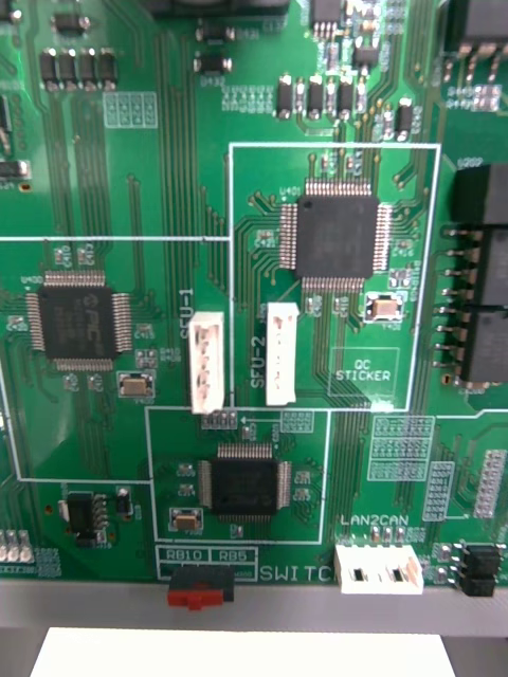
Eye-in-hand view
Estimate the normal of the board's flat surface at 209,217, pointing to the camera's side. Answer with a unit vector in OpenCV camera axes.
[-0.01, 0.29, -0.96]
